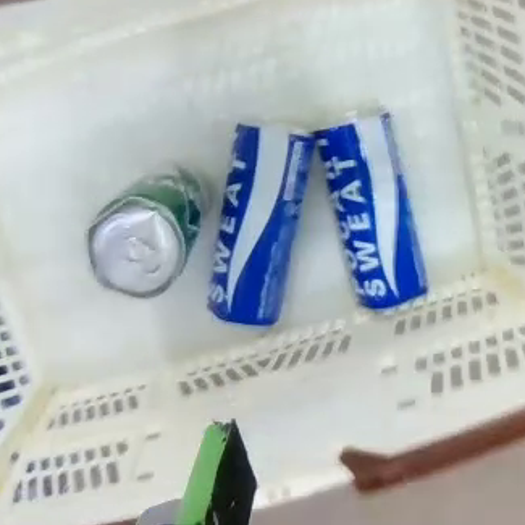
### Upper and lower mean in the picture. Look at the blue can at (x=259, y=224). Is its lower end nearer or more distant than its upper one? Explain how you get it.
Ends: lower (x=244, y=323); upper (x=275, y=125)
Axis, upper to lower (right, down, forward): [-0.15, 0.96, 0.22]
Result: more distant

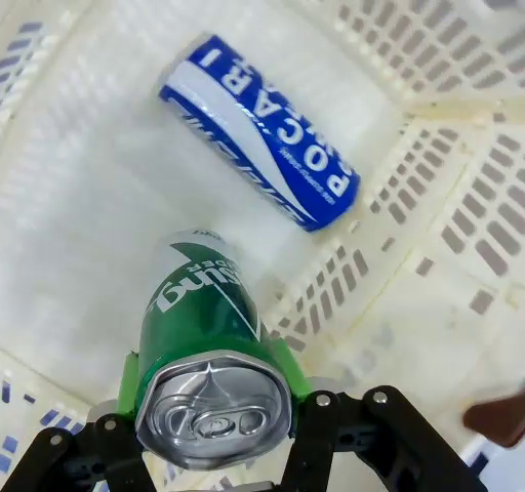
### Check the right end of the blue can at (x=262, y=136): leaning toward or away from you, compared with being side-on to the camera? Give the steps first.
Ends: right (x=339, y=217); left (x=179, y=61)
Axis, left to right (right, down, forward): [0.68, 0.63, 0.37]
Result: away

